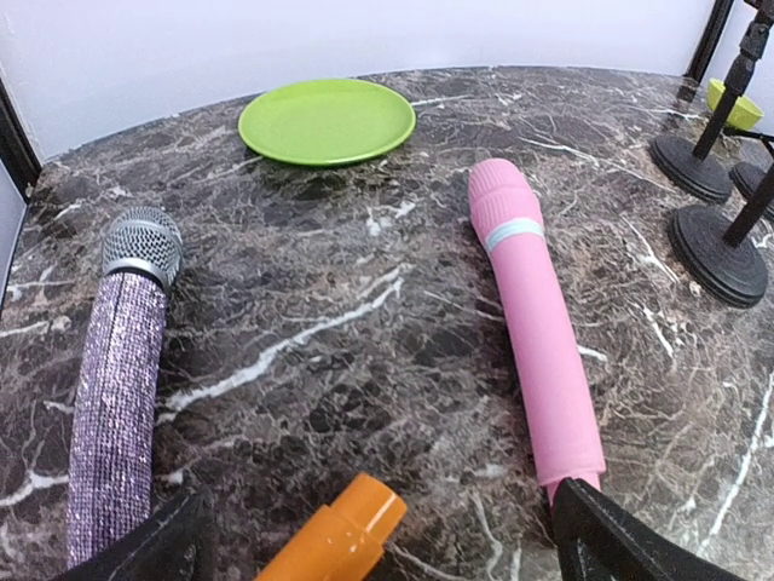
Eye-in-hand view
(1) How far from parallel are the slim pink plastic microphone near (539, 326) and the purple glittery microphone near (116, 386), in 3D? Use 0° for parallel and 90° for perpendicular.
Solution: 5 degrees
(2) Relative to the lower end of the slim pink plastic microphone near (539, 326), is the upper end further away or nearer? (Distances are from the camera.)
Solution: further away
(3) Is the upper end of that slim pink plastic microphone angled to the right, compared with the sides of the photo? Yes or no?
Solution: no
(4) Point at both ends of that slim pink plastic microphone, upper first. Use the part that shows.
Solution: (487, 160) and (575, 496)
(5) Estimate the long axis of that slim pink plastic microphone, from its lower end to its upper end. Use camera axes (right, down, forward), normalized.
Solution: x=-0.07, y=-0.84, z=0.54
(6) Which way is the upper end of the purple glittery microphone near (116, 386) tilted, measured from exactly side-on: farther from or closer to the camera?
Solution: farther
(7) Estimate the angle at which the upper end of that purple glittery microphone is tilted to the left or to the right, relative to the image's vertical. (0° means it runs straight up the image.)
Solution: 6 degrees right
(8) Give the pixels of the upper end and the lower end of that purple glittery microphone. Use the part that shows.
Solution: (149, 207) and (112, 570)
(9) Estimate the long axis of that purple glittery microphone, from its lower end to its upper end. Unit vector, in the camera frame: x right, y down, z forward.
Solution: x=-0.14, y=-0.86, z=0.50
